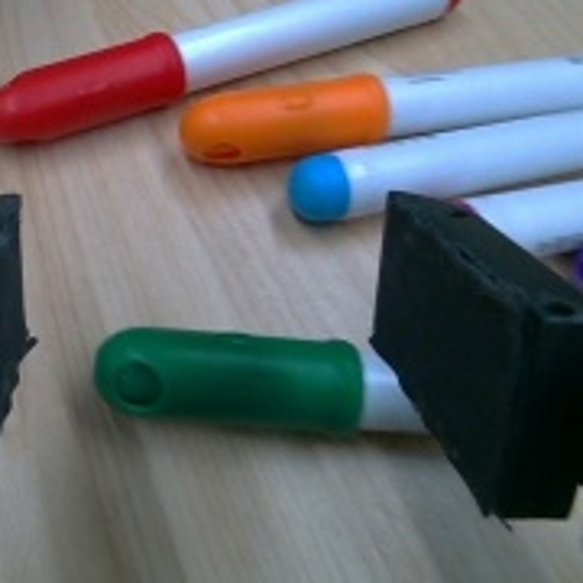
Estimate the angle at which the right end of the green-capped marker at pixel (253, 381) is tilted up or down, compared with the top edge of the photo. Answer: 4° down
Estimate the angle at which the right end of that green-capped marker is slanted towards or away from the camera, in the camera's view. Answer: 11° away
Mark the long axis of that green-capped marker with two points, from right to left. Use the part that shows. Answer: (422, 392) and (94, 370)
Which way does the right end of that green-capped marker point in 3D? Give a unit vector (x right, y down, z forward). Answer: [0.97, 0.06, 0.22]
